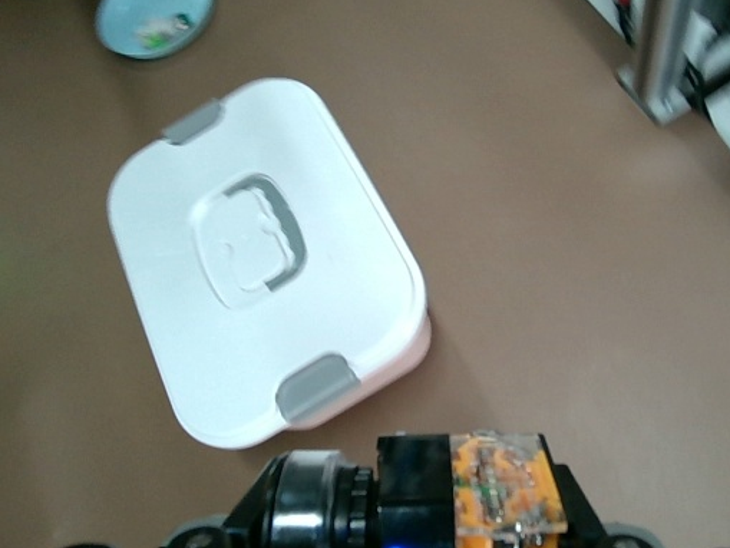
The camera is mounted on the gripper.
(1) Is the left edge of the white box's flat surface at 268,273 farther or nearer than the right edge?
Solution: Farther
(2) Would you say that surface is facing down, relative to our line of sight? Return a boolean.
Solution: False
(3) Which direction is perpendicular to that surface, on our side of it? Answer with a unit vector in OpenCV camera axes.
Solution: [-0.34, -0.33, -0.88]
